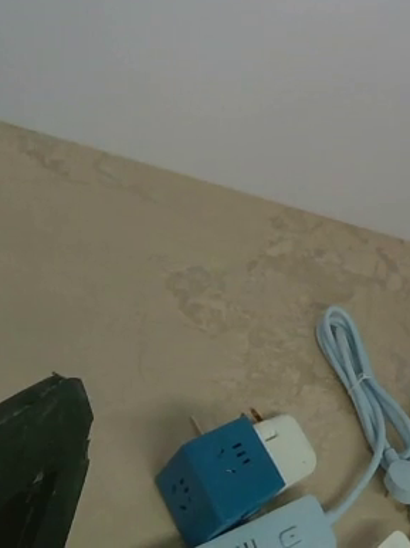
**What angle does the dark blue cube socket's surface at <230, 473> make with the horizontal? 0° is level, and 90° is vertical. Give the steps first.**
Normal (right, down, forward): x=0.38, y=-0.60, z=-0.71
Up: x=0.39, y=-0.61, z=-0.69
Result: 2°.

